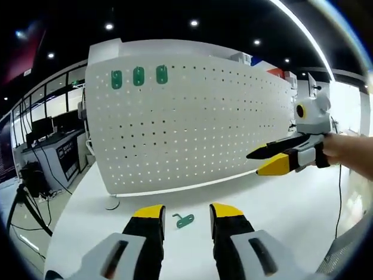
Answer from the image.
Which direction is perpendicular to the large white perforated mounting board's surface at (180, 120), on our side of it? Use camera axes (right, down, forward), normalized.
(0.26, 0.29, -0.92)

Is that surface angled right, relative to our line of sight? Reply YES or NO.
YES

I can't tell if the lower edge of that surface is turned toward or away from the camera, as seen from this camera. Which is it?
Away

